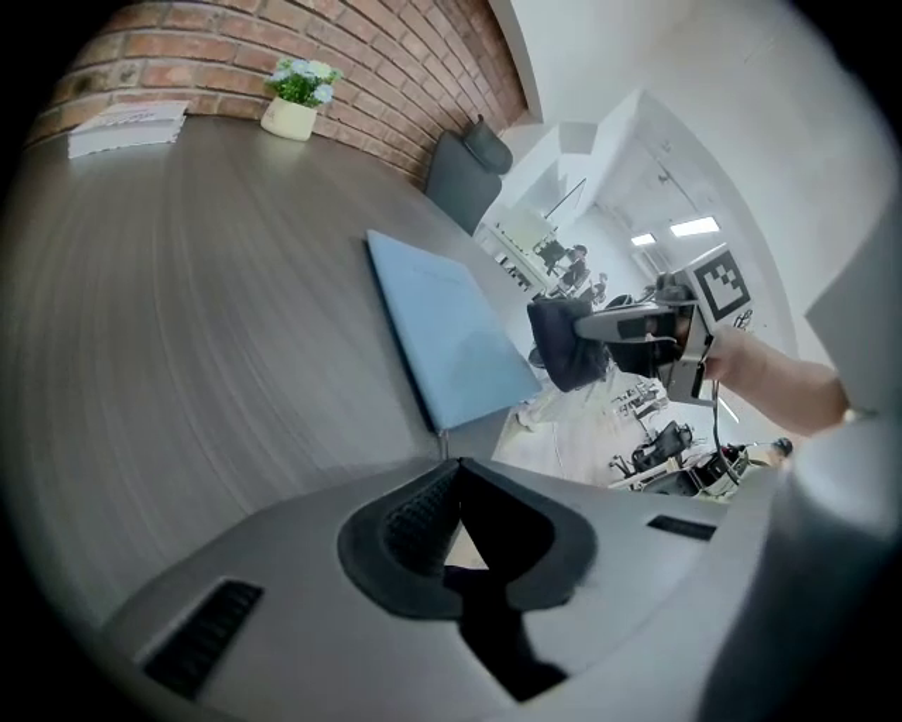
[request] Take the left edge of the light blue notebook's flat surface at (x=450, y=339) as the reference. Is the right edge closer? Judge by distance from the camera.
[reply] No
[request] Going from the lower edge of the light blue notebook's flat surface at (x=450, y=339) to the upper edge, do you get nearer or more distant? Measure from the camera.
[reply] More distant
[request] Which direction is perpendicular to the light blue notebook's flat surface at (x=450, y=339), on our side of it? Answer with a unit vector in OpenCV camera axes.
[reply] [0.58, -0.54, -0.61]
